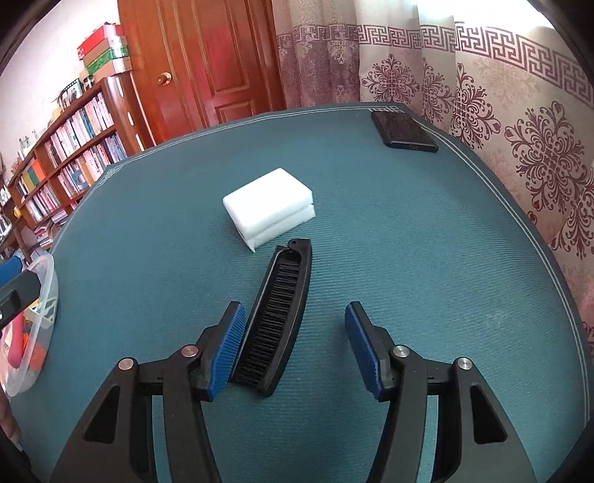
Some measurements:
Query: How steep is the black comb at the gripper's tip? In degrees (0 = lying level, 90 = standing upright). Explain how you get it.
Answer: Ends: upper (299, 236); lower (252, 391)
Axis, lower to upper (right, down, forward): x=0.23, y=-0.77, z=0.60
Up: x=-0.13, y=-0.66, z=-0.74
Result: 2°
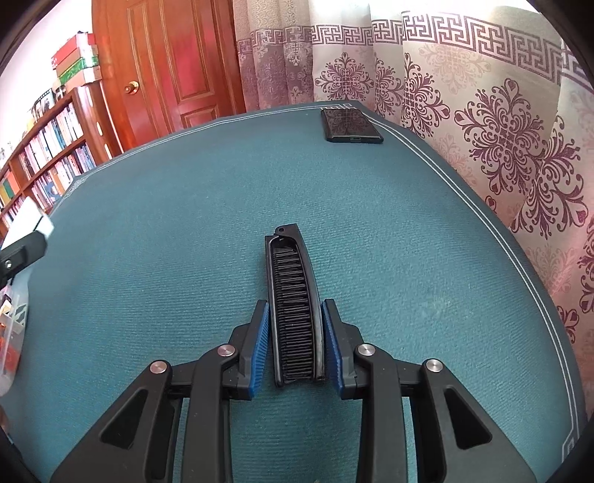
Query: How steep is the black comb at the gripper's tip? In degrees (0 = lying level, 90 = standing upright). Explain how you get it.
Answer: Ends: upper (282, 225); lower (304, 384)
Axis, lower to upper (right, down, forward): x=-0.13, y=-0.73, z=0.67
Up: x=-0.08, y=-0.67, z=-0.74
Result: 0°
